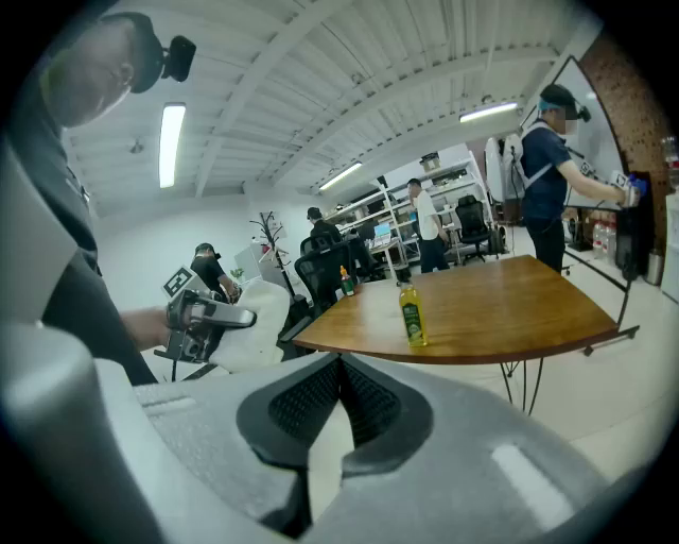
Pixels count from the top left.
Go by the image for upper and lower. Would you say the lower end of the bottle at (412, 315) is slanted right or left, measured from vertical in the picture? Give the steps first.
Ends: lower (417, 346); upper (405, 284)
Result: Right.

